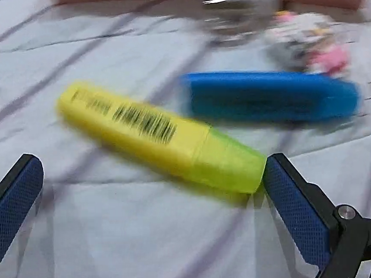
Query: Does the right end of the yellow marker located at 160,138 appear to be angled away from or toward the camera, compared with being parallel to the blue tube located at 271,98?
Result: Toward.
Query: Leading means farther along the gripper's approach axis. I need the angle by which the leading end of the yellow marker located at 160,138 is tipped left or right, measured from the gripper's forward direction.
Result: 64° left.
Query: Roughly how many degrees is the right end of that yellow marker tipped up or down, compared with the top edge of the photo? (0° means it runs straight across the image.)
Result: 22° down.
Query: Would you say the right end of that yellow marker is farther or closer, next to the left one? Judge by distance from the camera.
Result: Closer.
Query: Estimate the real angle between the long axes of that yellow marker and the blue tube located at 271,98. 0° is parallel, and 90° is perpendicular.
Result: 22°.
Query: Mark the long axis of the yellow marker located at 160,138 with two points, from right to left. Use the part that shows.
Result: 262,176 and 60,95
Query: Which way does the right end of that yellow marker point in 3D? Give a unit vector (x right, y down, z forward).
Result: (0.92, 0.36, -0.16)
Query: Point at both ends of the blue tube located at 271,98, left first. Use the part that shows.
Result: 181,96 and 359,97
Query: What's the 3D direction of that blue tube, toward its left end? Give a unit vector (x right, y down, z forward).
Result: (-1.00, -0.03, -0.01)
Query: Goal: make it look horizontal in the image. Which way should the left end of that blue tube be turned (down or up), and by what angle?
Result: 0°.
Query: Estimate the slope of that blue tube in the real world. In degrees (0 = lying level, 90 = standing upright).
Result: 2°.
